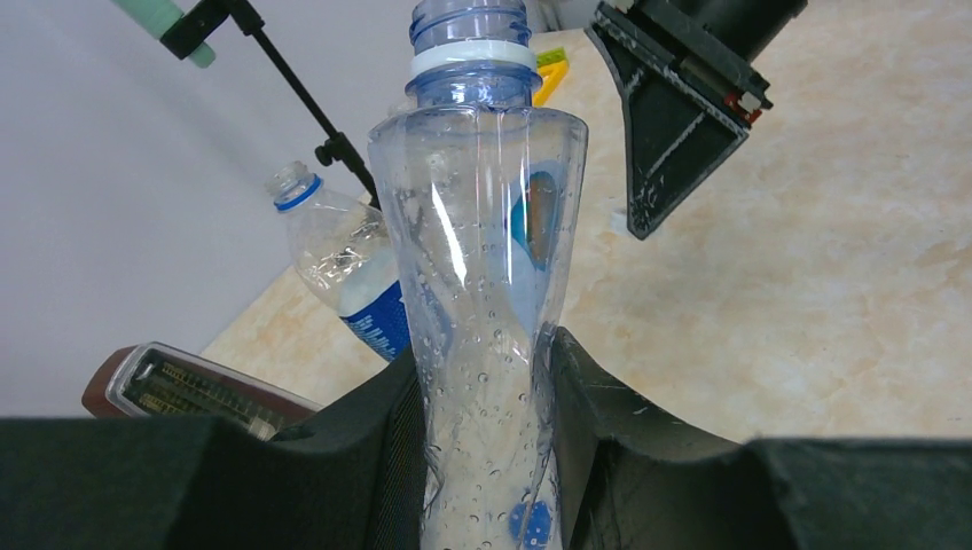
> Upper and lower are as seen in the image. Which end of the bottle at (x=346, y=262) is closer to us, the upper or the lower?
Upper.
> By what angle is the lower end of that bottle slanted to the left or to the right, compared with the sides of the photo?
30° right.
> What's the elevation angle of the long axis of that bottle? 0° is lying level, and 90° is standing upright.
74°.
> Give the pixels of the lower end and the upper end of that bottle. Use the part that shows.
(x=399, y=355) and (x=289, y=164)
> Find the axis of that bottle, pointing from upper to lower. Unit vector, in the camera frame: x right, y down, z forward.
(0.37, 0.83, 0.43)
